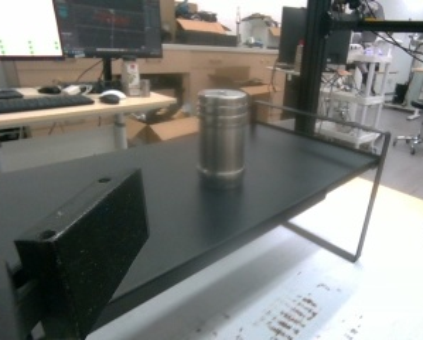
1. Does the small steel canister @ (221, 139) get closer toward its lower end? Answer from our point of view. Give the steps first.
Ends: lower (222, 187); upper (221, 89)
Axis, upper to lower (right, down, forward): [0.02, 0.92, 0.39]
Result: No
